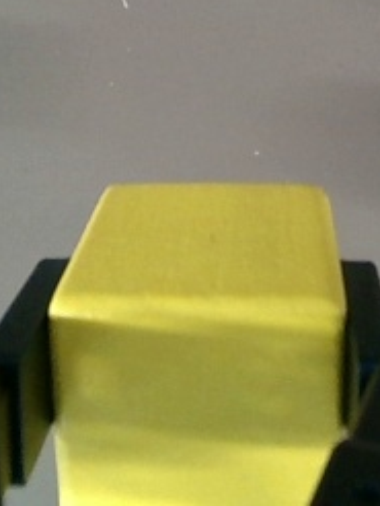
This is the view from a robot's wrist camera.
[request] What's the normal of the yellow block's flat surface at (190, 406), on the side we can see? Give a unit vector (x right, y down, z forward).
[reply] x=-0.11, y=0.50, z=-0.86
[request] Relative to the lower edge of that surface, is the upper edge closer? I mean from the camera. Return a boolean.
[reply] true
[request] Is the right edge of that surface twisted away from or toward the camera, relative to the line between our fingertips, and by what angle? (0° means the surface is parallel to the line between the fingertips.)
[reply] 2° toward
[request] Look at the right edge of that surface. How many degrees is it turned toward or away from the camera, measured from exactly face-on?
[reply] 7° toward
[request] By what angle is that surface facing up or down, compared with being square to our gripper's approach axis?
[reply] 7° down
